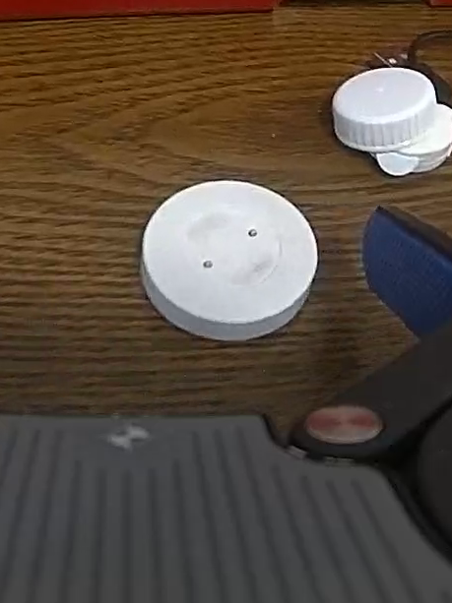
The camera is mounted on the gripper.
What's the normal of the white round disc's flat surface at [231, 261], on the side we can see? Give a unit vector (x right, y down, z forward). (0.11, -0.48, -0.87)
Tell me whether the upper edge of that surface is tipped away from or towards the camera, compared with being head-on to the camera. Away.
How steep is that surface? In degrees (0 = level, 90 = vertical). 2°.
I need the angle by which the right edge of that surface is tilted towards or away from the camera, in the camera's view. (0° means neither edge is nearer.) 7° away.
